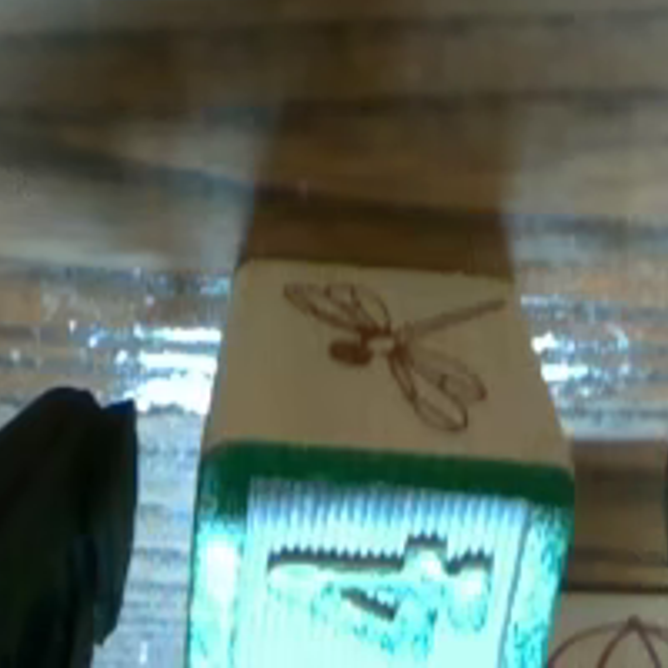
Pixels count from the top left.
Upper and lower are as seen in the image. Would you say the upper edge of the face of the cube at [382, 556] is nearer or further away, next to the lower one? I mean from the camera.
nearer
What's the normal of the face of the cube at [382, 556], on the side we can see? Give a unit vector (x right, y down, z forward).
(0.01, 0.41, -0.91)
